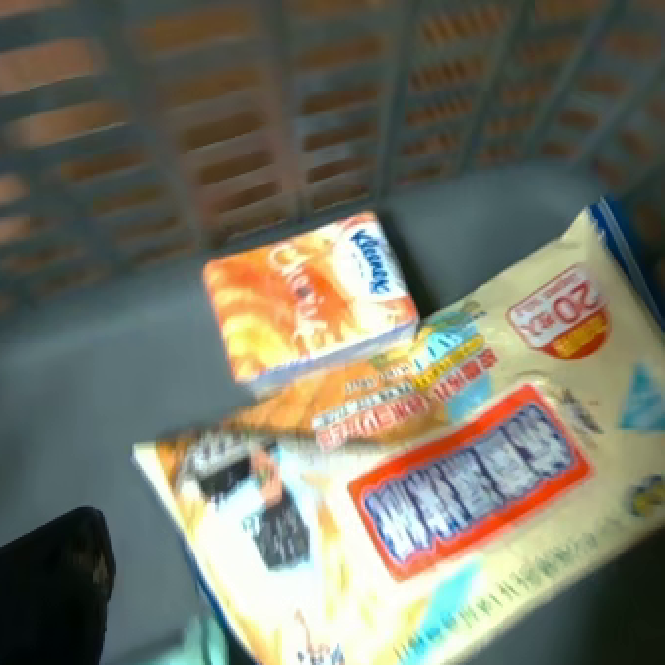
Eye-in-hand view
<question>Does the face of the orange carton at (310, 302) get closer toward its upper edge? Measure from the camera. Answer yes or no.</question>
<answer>No.</answer>
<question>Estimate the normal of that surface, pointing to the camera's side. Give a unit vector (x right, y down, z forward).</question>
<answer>x=-0.01, y=-0.30, z=-0.95</answer>
